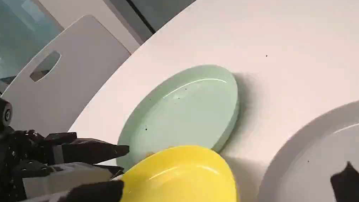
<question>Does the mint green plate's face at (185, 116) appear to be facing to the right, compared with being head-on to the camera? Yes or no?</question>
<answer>No</answer>
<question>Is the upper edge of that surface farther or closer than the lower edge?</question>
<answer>Farther</answer>
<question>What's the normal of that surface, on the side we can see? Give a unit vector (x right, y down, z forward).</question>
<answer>(-0.56, -0.67, -0.49)</answer>
